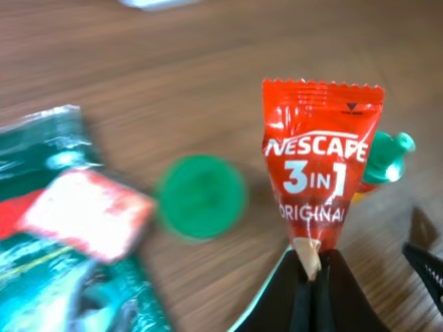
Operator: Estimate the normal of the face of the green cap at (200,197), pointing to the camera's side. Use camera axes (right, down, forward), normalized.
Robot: [0.11, -0.25, -0.96]
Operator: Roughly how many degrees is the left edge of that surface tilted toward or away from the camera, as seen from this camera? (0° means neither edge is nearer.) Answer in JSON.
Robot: {"direction": "toward", "degrees": 3}
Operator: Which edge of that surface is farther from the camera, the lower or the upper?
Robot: the upper edge
